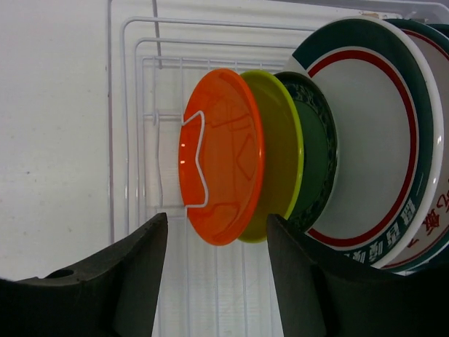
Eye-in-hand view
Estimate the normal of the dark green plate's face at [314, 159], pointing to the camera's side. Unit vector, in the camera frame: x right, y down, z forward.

(-0.84, -0.04, -0.55)

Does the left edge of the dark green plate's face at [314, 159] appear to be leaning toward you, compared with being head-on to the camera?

no

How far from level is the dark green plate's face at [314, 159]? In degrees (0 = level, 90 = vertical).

67°

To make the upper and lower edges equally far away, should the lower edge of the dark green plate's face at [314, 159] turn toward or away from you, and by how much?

turn it away from me by 5°

